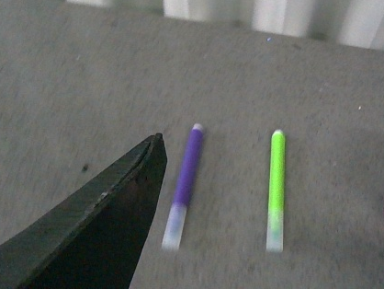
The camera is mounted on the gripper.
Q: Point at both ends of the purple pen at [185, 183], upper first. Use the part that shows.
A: [198, 123] and [169, 249]
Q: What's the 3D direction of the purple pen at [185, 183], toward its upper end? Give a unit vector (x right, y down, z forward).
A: (0.18, -0.82, 0.54)
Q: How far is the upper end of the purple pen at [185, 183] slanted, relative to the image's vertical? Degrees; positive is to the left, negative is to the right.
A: -13
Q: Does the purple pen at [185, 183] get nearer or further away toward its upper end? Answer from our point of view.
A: further away
